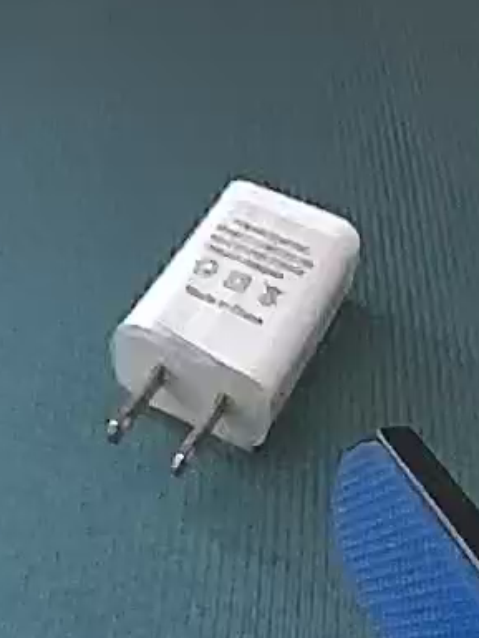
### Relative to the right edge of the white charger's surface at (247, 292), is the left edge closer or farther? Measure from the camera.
Closer

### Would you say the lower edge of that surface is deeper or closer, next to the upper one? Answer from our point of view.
Closer

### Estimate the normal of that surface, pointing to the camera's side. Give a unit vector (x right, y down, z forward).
(0.12, -0.63, -0.77)

